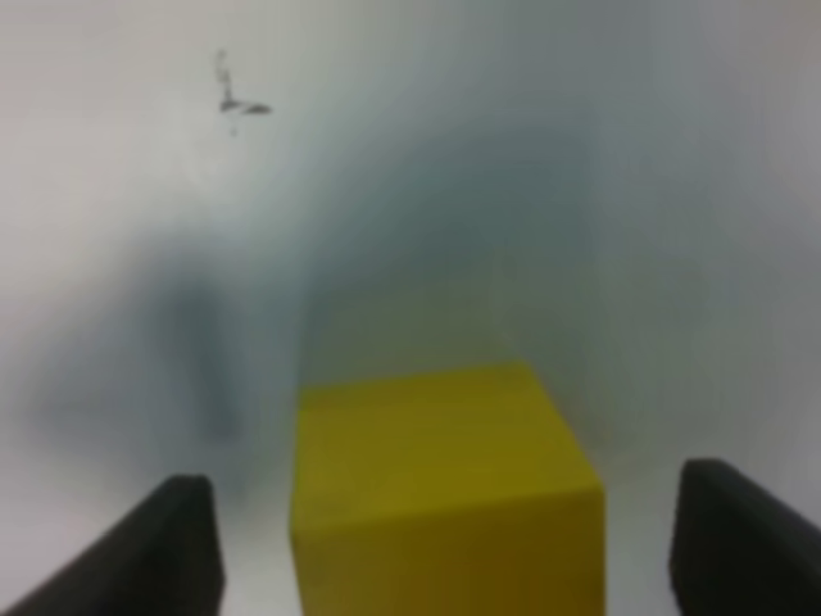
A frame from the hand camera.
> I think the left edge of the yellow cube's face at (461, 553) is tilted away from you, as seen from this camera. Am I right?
No
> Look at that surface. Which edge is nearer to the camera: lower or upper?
Upper
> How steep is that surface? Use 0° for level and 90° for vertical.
2°
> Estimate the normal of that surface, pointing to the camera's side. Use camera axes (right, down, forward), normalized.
[0.13, 0.28, -0.95]
